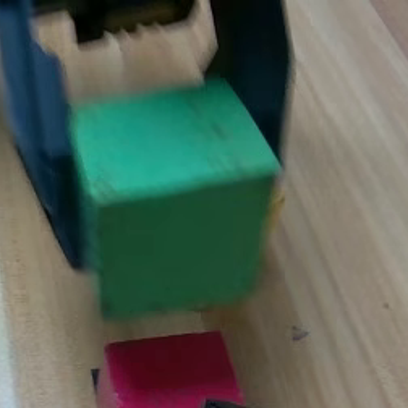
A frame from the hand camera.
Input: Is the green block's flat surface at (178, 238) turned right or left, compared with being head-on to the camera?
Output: right
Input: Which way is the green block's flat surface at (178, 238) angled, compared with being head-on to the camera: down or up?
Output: down
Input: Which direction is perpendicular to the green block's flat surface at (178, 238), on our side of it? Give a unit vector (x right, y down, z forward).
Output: [0.30, 0.56, -0.77]
